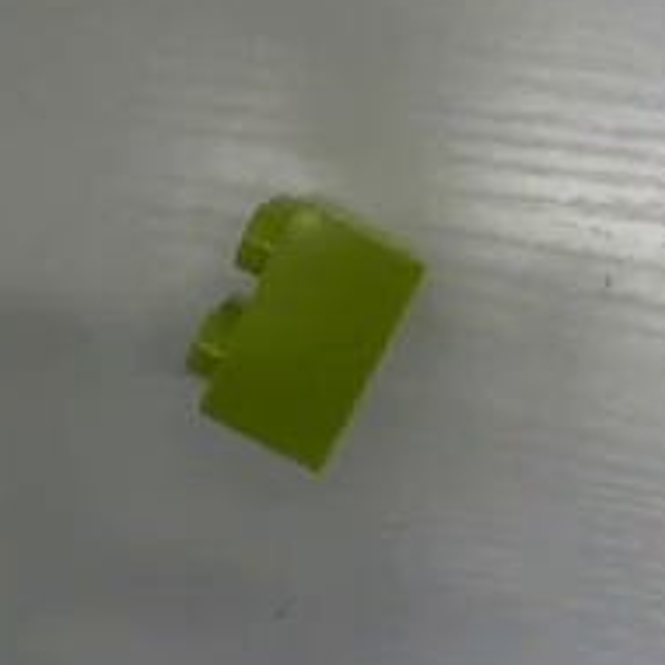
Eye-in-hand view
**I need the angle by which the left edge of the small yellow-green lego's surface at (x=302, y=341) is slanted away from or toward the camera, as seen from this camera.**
2 degrees toward.

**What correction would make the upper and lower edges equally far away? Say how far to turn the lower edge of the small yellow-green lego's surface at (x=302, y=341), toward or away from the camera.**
Turn it 10 degrees toward the camera.

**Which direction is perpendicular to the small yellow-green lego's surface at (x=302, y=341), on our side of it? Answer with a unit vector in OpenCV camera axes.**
[0.06, 0.17, -0.98]

